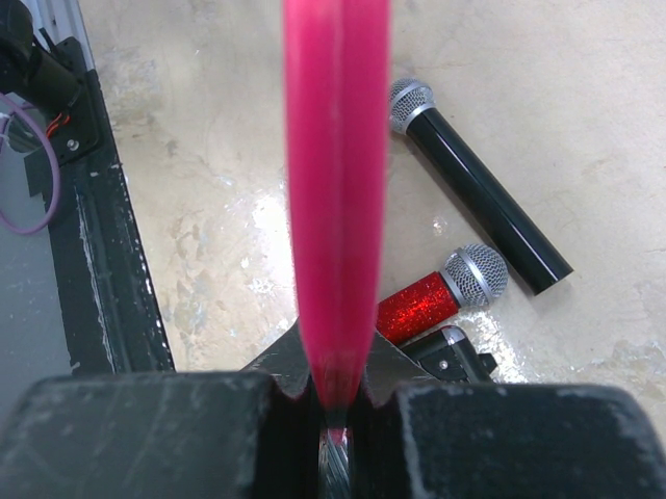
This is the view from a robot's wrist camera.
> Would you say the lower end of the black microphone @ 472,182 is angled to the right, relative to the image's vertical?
yes
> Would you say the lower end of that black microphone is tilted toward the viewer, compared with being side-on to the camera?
yes
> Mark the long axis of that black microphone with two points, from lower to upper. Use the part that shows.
555,283 and 391,85
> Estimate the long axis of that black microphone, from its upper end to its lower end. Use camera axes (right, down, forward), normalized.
[0.51, 0.79, -0.34]
